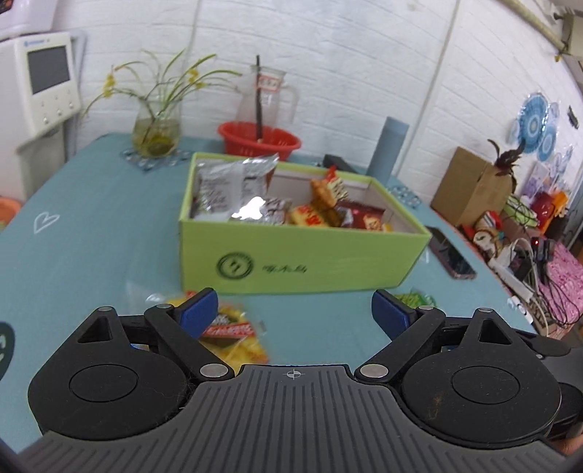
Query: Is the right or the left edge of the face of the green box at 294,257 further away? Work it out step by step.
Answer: Normal (right, down, forward): x=0.24, y=0.61, z=-0.76
Result: Right
